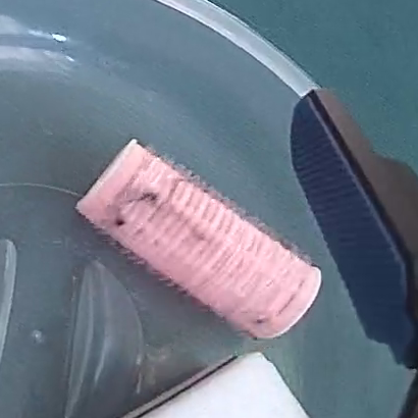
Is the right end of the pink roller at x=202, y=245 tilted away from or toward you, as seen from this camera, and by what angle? Away by 9 degrees.
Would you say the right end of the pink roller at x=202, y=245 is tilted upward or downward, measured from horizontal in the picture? Down.
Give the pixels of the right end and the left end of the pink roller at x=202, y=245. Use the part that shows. x=300, y=318 and x=107, y=166
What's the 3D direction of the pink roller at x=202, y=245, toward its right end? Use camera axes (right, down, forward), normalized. [0.76, 0.63, 0.13]
